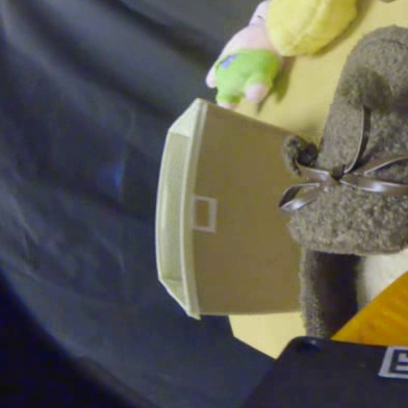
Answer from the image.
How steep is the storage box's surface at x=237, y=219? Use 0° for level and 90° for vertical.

87°

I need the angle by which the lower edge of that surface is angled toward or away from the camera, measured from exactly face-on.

Away by 3°

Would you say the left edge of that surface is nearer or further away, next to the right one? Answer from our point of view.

Nearer

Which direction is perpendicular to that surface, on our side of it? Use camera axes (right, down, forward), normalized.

x=0.32, y=0.01, z=-0.95

